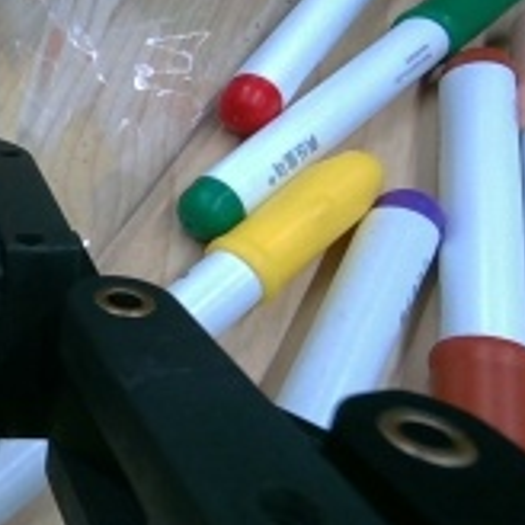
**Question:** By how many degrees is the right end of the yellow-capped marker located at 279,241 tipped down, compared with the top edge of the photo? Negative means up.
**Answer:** -39

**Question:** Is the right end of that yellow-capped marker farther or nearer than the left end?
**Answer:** farther

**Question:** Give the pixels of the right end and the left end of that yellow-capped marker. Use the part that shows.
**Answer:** 376,161 and 190,313

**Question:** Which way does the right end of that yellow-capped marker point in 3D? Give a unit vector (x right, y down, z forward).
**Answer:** (0.60, -0.55, 0.58)

